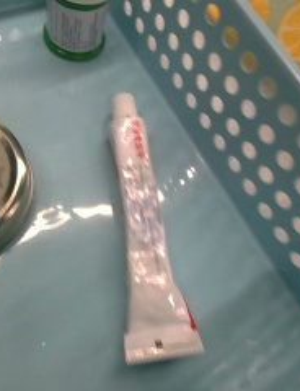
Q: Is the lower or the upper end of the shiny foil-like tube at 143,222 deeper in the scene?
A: The upper end.
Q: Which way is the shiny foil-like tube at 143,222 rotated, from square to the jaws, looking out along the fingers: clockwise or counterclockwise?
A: Counterclockwise.
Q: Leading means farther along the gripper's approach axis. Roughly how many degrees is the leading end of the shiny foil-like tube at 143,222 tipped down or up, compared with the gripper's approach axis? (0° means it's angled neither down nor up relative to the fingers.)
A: 55 degrees up.
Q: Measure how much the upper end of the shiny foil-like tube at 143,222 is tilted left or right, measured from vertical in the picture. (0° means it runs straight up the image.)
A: 9 degrees left.
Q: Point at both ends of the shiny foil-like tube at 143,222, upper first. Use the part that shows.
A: 121,93 and 165,359
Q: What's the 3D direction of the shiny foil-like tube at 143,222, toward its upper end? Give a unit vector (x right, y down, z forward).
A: [-0.16, -0.94, 0.29]
